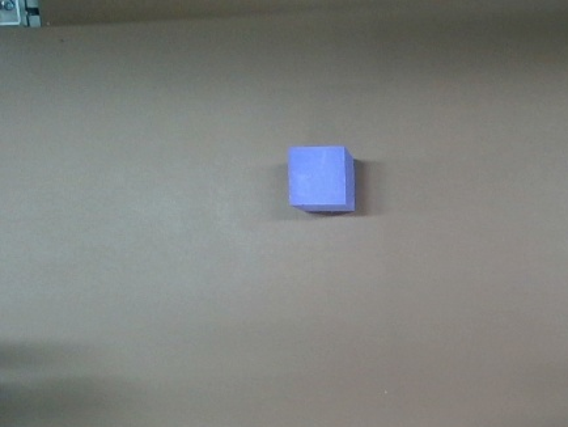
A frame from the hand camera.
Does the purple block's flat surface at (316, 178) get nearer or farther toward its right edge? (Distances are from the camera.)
nearer

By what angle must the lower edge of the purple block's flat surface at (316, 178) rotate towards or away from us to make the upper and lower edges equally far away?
turn it 5° away from us

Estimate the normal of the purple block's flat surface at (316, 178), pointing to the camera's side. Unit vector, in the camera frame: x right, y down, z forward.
x=-0.25, y=-0.03, z=-0.97

